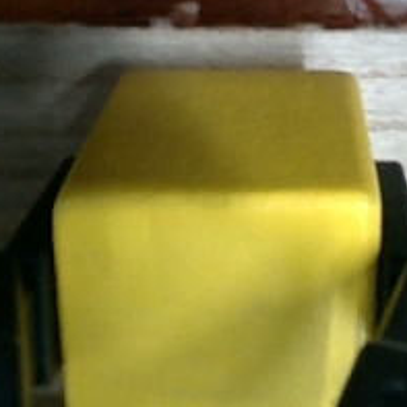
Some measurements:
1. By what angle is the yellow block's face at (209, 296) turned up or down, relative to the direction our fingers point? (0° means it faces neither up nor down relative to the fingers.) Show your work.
Normal (right, down, forward): (-0.10, 0.47, -0.88)
Fingers: (0.09, -0.45, 0.89)
Result: 2 deg down
